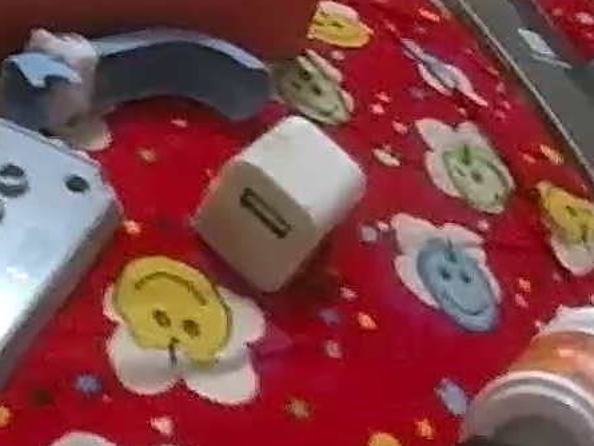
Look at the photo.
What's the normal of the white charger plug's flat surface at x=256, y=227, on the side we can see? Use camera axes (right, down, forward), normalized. (-0.42, 0.37, -0.83)
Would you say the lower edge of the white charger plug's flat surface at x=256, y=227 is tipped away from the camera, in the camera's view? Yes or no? yes
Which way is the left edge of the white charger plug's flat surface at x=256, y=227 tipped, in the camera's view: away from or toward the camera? away from the camera
